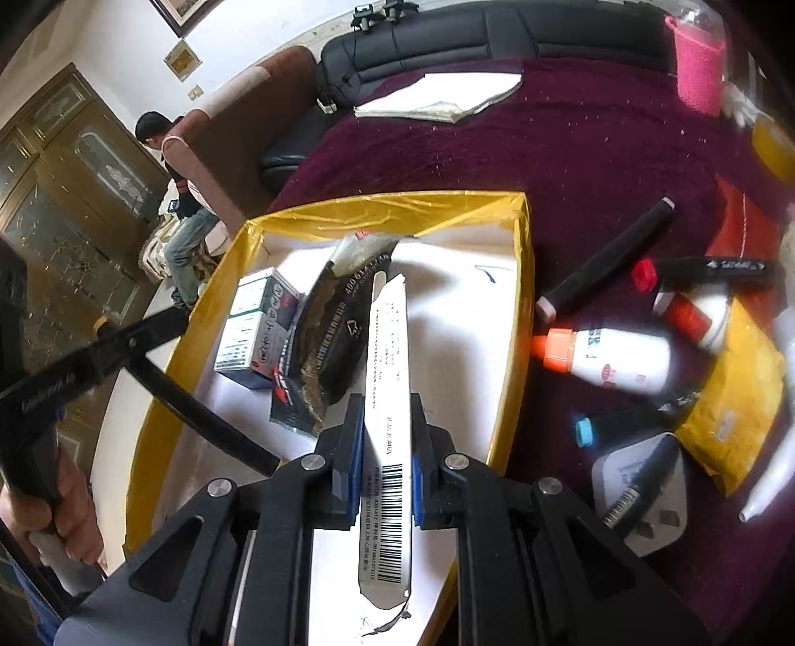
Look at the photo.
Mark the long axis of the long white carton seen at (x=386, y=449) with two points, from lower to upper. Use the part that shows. (x=381, y=620) and (x=390, y=274)
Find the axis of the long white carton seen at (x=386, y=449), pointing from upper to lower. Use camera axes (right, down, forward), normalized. [0.00, 0.81, -0.59]
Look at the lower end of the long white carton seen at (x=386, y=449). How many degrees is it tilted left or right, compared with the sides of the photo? 1° left
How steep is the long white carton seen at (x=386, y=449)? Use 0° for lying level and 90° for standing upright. 6°
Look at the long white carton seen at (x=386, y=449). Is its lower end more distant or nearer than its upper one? nearer
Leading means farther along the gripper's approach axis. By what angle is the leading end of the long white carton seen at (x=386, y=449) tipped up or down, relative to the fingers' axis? 40° up
